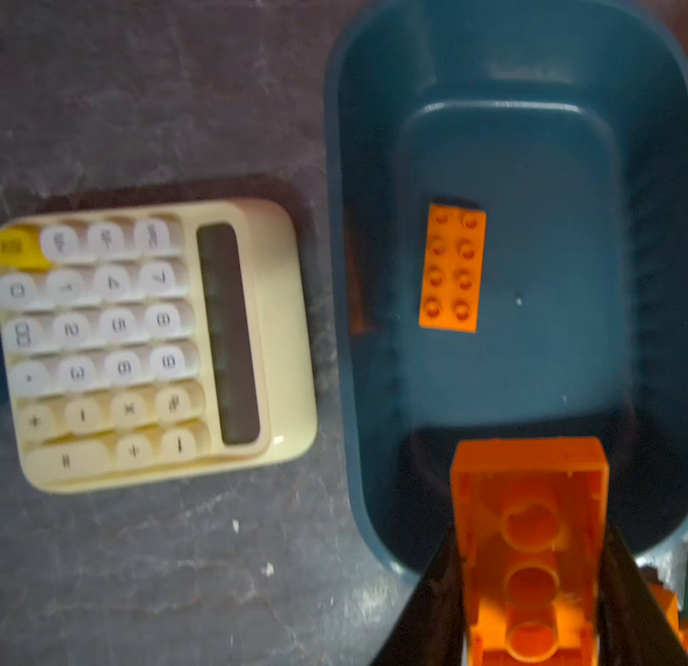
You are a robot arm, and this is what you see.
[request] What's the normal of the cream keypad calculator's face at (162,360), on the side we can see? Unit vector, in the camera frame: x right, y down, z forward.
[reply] x=-0.30, y=0.02, z=-0.95
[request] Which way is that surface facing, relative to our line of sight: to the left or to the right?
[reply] to the left
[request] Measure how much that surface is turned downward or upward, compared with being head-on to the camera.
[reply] 5° downward
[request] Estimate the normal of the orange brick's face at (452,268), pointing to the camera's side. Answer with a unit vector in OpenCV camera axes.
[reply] x=-0.27, y=0.02, z=-0.96
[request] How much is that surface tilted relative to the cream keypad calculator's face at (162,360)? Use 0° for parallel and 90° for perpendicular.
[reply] 2°
